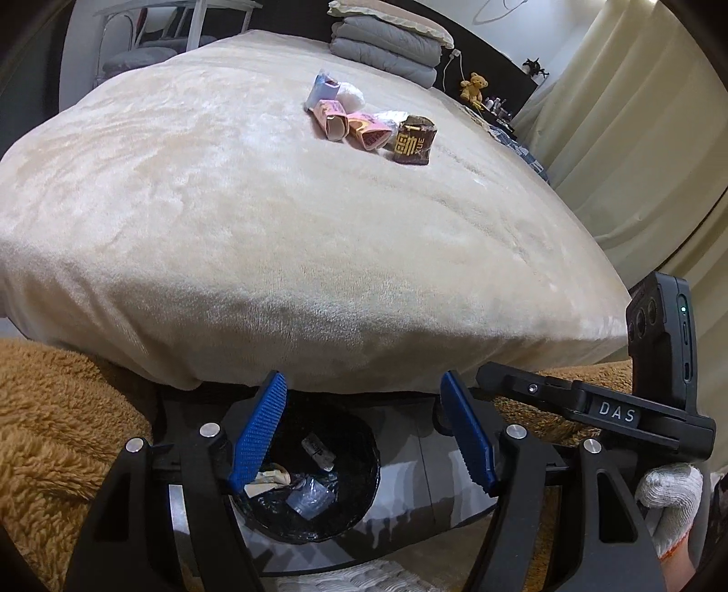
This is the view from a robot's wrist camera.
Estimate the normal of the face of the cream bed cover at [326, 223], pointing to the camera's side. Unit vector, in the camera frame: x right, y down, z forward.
[0.41, -0.49, -0.77]
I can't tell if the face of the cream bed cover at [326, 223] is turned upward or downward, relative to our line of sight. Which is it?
Up.
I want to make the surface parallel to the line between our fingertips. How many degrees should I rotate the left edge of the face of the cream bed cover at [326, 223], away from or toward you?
Turn it away from me by 23 deg.
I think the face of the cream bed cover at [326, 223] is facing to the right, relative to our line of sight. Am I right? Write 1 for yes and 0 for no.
1
